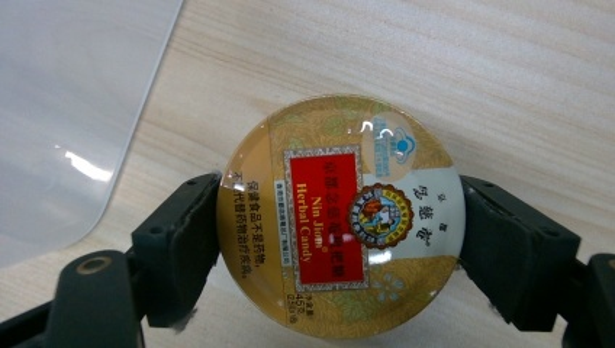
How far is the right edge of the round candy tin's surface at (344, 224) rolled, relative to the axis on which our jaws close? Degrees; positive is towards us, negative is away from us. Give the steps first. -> Normal (right, down, forward): [-0.06, 0.04, -1.00]
Line between the fingertips: [1.00, 0.01, 0.01]
Result: 4
